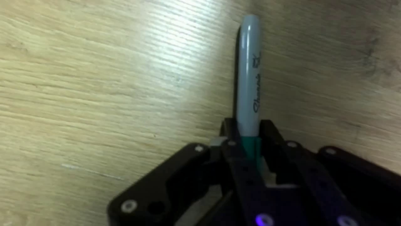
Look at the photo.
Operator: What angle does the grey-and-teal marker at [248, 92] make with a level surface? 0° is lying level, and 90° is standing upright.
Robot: 5 degrees
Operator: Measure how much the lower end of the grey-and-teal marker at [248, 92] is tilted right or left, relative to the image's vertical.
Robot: 0 degrees
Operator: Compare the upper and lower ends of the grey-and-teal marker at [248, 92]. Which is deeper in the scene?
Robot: the upper end
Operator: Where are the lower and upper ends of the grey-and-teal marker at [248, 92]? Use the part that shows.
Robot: [249, 165] and [248, 15]
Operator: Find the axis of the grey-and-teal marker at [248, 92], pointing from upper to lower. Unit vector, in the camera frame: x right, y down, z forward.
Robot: x=-0.02, y=1.00, z=-0.09
